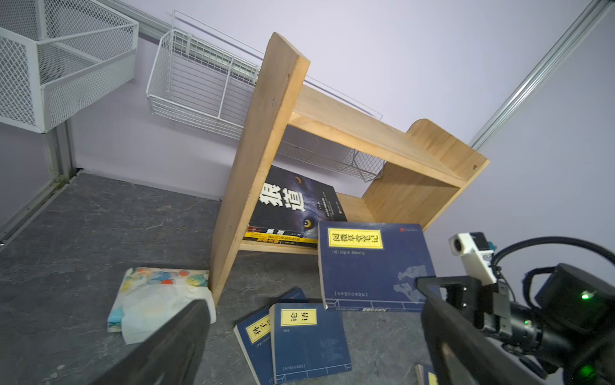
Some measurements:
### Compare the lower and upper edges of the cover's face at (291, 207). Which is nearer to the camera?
The lower edge.

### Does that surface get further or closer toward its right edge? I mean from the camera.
Further.

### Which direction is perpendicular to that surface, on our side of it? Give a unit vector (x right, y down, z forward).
[0.49, -0.64, -0.59]

